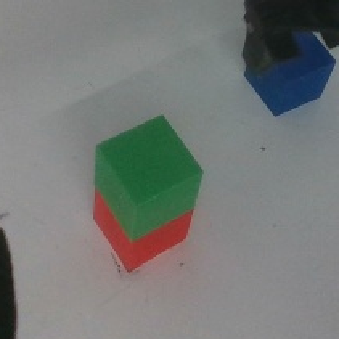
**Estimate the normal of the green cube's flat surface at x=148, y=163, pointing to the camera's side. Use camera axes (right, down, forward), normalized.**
[0.07, -0.46, -0.88]

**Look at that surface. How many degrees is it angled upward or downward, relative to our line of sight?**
28 degrees up.

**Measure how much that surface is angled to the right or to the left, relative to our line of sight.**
3 degrees right.

